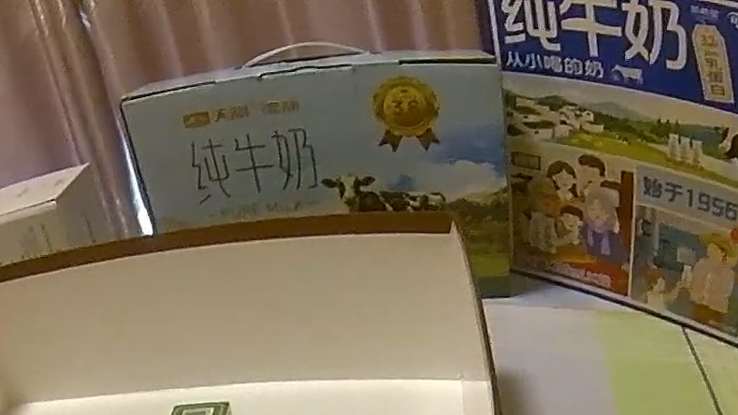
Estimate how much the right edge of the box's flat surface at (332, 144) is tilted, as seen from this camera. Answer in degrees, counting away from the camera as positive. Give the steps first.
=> Normal (right, down, forward): x=0.03, y=0.29, z=-0.96
Result: 0
